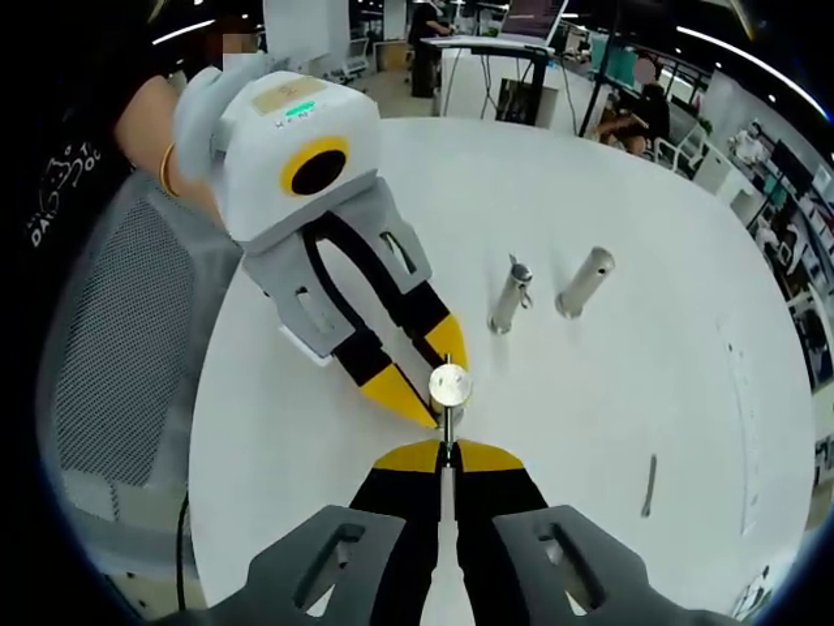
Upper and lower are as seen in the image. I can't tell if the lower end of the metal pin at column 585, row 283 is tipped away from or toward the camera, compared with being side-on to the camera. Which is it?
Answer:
away from the camera
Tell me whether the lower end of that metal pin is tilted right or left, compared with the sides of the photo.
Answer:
left
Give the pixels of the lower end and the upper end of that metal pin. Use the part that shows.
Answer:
column 562, row 314 and column 607, row 251
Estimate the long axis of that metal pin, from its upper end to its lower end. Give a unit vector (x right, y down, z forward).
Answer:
(0.01, 0.52, 0.86)
